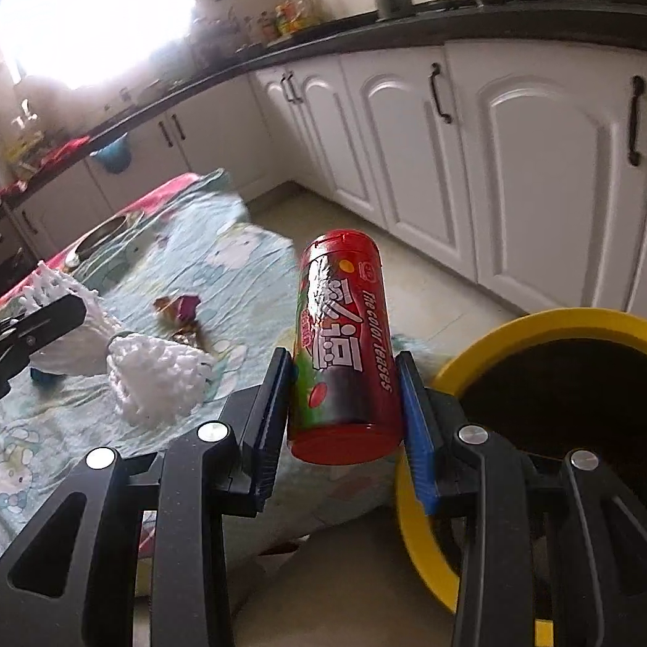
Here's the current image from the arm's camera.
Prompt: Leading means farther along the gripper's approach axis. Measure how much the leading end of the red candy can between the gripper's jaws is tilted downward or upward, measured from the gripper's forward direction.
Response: 31 degrees upward.

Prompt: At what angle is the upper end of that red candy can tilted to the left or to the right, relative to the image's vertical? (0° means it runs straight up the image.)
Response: 1 degree to the left.

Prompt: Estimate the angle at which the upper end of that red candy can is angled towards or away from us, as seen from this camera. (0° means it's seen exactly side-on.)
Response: 36 degrees away from us.

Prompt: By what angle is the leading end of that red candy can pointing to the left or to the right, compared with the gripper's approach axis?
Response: 1 degree to the left.

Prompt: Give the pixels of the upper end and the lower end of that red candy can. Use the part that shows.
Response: (340,229) and (344,464)

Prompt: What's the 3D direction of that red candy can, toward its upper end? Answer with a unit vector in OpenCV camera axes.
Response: [0.02, -0.81, 0.58]

